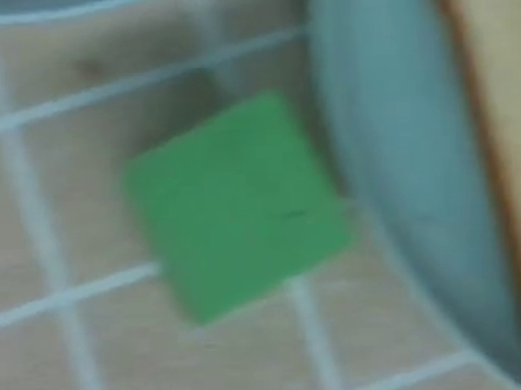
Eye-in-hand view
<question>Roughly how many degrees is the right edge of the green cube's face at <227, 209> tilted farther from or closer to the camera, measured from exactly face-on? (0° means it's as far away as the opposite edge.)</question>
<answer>6° farther</answer>
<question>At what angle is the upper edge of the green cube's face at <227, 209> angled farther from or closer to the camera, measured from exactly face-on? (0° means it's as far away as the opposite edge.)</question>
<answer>4° farther</answer>
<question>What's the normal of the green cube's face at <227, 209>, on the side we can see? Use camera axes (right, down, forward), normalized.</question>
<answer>(0.12, -0.08, -0.99)</answer>
